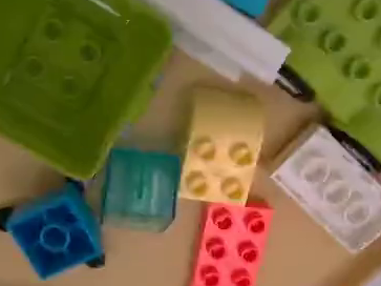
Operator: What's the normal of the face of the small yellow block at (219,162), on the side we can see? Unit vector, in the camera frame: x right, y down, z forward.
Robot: [0.18, 0.22, -0.96]
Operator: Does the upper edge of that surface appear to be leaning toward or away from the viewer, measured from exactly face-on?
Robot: toward
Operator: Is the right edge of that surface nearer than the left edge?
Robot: no
